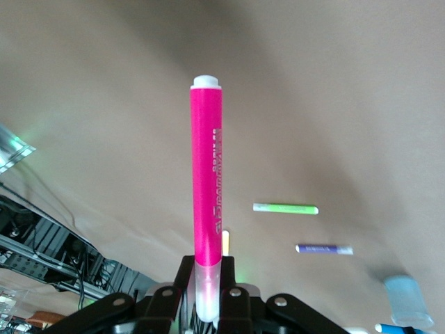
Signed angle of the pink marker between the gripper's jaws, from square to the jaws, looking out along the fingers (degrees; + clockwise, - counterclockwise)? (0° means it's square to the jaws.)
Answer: 2
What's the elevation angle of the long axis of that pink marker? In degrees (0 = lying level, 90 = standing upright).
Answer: 32 degrees
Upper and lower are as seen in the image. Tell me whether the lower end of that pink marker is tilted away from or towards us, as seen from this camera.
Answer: away from us
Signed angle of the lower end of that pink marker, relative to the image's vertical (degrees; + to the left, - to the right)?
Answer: 0
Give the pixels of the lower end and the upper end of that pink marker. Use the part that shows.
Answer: (208, 321) and (207, 75)
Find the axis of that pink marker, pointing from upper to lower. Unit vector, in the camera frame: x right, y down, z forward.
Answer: [-0.01, 0.96, 0.27]
